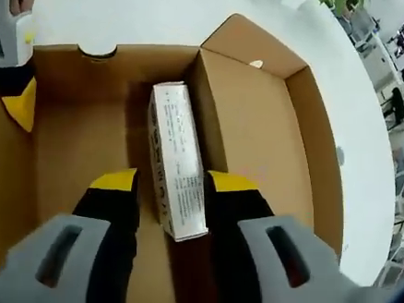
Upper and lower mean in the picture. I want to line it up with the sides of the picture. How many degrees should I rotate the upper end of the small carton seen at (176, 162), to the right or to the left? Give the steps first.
Ends: upper (168, 82); lower (183, 240)
Result: turn it right by 6°
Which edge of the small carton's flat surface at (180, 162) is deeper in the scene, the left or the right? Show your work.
Normal (right, down, forward): (0.33, -0.17, -0.93)
Result: right
